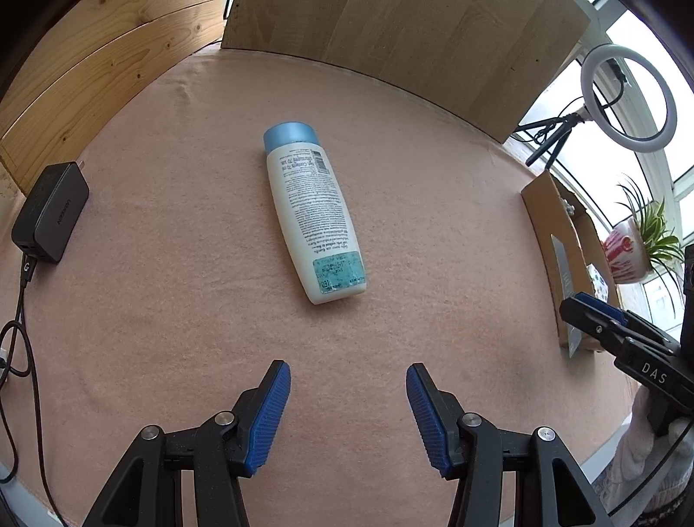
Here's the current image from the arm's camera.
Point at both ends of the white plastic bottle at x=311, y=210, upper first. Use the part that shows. x=284, y=122 and x=340, y=298
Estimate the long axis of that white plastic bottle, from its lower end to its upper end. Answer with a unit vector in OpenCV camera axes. x=-0.31, y=-0.91, z=0.26
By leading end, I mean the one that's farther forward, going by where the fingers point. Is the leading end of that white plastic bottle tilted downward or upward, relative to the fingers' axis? up
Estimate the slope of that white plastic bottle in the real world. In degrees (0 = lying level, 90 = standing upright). 5 degrees
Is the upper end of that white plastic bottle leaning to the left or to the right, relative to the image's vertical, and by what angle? 18 degrees left
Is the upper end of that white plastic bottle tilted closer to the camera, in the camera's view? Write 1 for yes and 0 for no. 0
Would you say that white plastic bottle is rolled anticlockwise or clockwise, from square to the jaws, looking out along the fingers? anticlockwise
